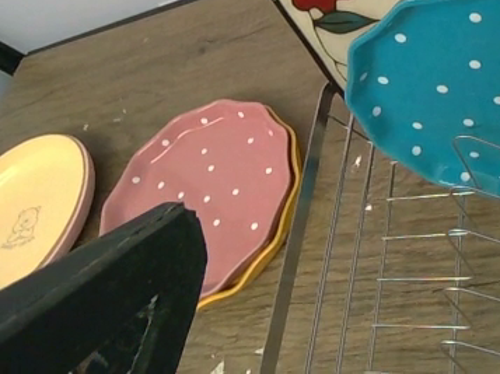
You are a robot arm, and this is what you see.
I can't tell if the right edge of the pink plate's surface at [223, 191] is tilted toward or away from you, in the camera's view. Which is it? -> toward
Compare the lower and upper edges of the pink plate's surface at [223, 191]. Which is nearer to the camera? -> lower
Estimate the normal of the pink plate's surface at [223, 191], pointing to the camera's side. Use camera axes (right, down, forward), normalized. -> [-0.56, -0.37, -0.74]
